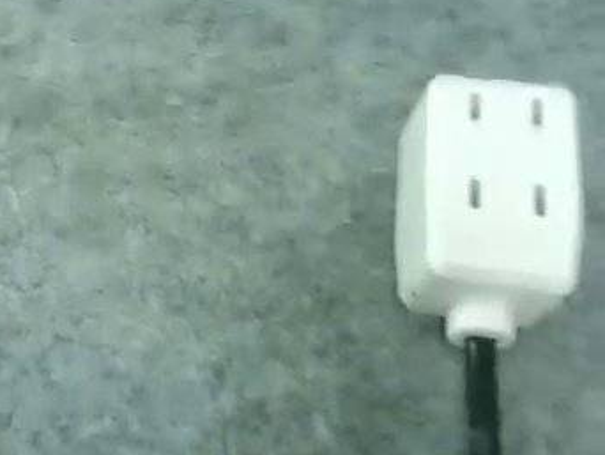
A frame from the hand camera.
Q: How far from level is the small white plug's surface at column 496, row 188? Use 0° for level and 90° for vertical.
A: 3 degrees
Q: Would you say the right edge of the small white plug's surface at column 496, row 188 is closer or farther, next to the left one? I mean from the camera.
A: farther
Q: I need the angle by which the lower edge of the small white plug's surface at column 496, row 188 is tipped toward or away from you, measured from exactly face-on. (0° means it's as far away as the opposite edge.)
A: 33 degrees toward me
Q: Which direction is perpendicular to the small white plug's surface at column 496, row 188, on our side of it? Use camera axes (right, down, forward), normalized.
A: [0.14, -0.50, -0.86]
